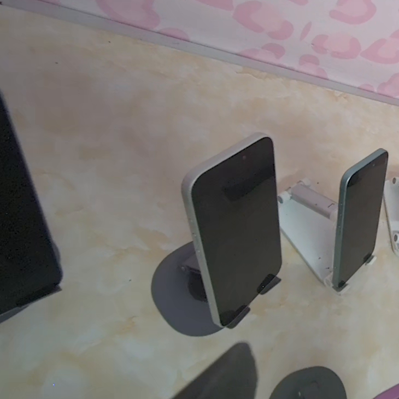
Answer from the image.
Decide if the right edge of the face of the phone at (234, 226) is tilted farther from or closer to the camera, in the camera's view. Farther from the camera.
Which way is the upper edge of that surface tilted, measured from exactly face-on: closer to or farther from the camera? Closer to the camera.
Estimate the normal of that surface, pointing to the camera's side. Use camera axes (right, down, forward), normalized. (0.66, 0.39, -0.64)
